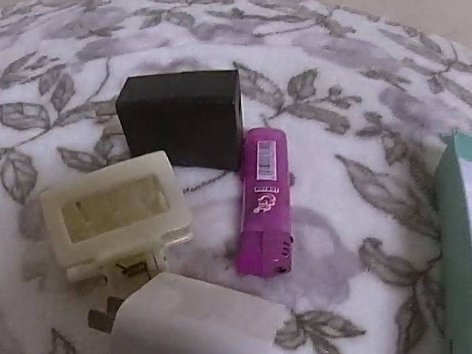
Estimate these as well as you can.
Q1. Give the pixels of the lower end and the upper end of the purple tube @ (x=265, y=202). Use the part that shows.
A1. (x=264, y=276) and (x=263, y=128)

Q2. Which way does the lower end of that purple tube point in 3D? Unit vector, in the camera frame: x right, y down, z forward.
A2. (-0.04, 0.71, -0.71)

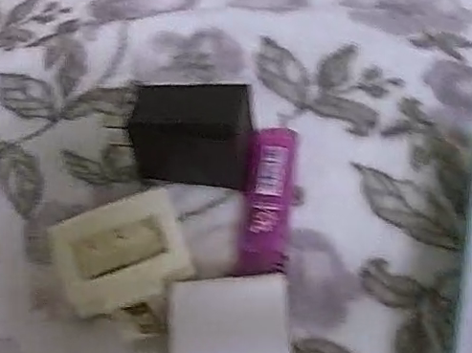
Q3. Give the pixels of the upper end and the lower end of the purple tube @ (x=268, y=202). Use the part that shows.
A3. (x=279, y=127) and (x=258, y=278)

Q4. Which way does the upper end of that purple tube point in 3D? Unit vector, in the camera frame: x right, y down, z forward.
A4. (0.14, -0.80, 0.58)

